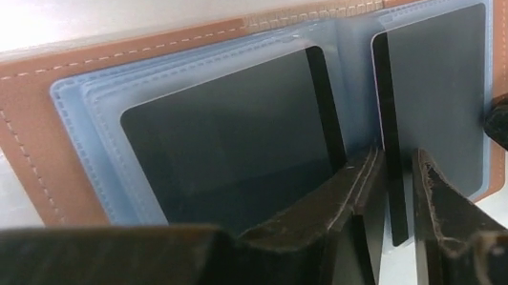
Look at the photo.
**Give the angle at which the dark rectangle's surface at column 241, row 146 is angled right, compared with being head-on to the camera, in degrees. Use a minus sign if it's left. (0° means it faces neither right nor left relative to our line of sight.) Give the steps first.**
Normal (right, down, forward): (0.25, 0.36, -0.90)
Result: 14

